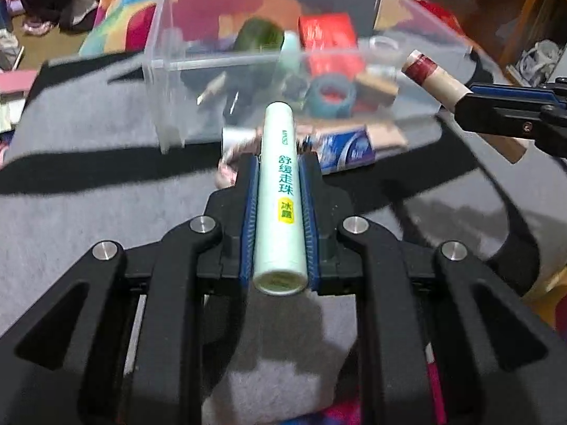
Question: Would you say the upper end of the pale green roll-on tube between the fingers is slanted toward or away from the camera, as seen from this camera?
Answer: away from the camera

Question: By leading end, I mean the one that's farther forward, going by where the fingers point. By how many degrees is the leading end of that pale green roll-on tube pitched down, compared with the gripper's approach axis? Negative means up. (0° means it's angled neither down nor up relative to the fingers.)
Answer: -8

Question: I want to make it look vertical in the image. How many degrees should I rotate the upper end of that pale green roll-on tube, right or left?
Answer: 0 deg

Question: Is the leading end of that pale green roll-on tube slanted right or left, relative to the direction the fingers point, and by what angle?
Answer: 0 deg

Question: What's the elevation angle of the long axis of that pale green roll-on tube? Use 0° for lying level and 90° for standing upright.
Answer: 12 deg

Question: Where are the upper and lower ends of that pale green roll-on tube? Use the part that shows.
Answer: (279,101) and (278,295)

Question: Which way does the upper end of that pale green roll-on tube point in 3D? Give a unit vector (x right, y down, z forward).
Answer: [-0.01, -0.73, 0.69]

